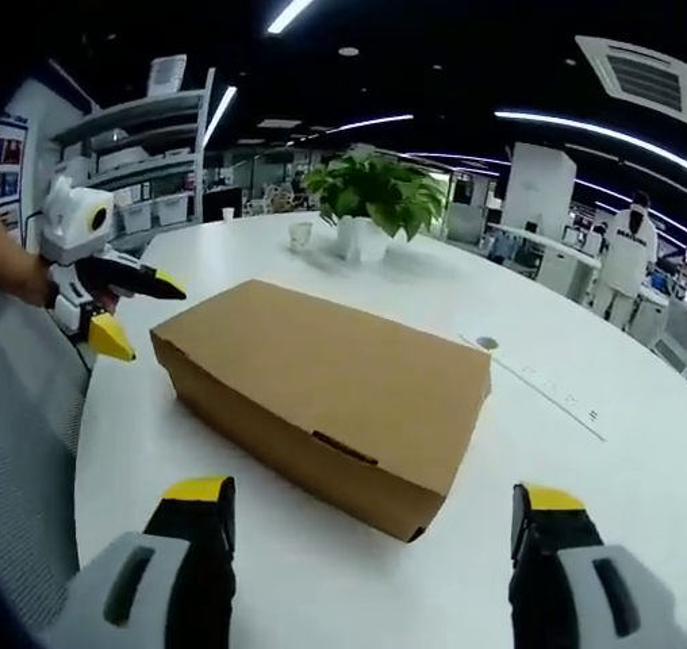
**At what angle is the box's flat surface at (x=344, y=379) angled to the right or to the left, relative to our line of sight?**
4° right

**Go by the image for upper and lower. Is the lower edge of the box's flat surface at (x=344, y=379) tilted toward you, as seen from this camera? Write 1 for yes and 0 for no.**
1

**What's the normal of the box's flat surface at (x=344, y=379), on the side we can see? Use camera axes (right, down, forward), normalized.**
x=0.05, y=-0.88, z=-0.48

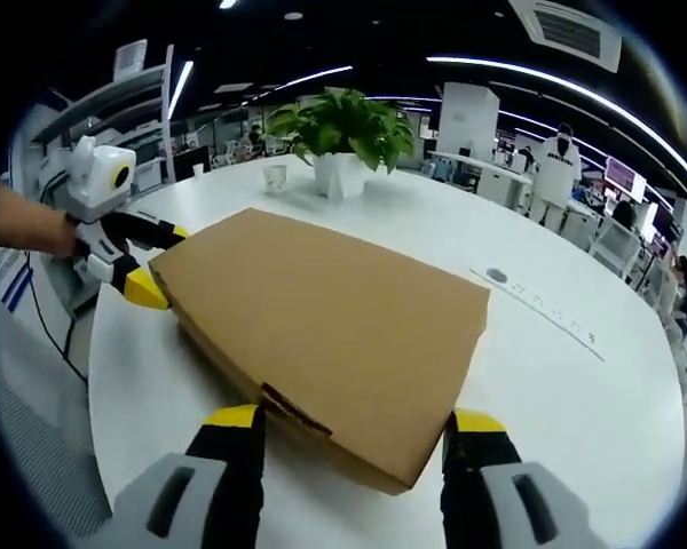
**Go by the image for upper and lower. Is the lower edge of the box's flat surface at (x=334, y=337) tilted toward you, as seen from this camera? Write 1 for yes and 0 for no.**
1

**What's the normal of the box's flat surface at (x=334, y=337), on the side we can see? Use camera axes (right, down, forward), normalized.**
x=0.00, y=-0.81, z=-0.59

